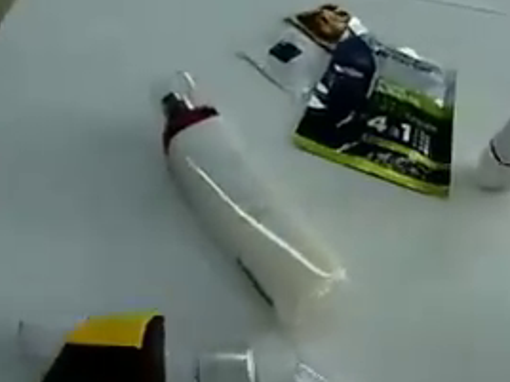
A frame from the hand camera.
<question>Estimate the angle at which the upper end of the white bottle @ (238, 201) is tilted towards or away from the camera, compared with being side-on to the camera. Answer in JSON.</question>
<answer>{"direction": "away", "degrees": 26}</answer>
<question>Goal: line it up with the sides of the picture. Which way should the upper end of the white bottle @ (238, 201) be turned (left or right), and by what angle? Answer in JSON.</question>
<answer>{"turn": "right", "degrees": 35}</answer>
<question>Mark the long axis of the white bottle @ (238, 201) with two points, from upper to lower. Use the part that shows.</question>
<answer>(167, 91) and (318, 304)</answer>
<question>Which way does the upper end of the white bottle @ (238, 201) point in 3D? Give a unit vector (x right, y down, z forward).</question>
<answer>x=-0.55, y=-0.74, z=0.39</answer>
